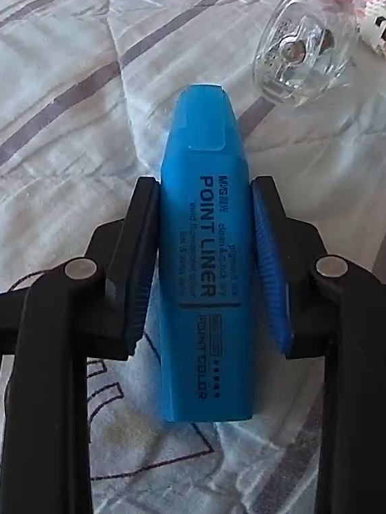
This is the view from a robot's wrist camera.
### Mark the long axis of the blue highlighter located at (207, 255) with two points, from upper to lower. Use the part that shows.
(204, 84) and (210, 421)

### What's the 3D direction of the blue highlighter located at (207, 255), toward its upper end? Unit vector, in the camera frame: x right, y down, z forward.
(0.00, -0.98, 0.21)

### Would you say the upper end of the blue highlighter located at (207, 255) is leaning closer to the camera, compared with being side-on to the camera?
no

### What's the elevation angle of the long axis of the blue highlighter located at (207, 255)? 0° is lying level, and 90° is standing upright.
12°

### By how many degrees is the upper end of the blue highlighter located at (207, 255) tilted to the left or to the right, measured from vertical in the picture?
1° left

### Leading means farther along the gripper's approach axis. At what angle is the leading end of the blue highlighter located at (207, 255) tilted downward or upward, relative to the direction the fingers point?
39° up

